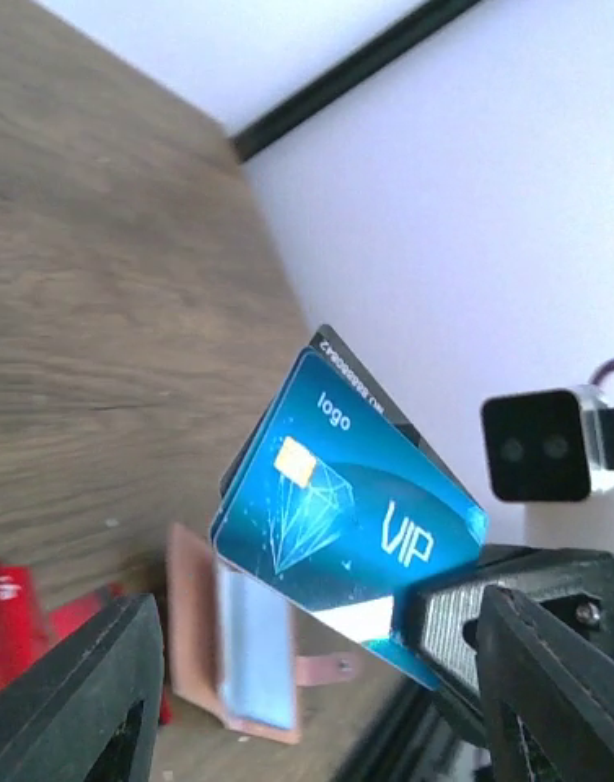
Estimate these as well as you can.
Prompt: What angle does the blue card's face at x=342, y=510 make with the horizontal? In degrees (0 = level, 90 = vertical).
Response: 31 degrees.

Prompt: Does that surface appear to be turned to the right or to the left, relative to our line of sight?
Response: Right.

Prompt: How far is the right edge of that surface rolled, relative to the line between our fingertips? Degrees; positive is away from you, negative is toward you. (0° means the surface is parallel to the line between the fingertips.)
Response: 40

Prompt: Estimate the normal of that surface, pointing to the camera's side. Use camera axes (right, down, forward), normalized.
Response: x=0.63, y=-0.09, z=-0.77

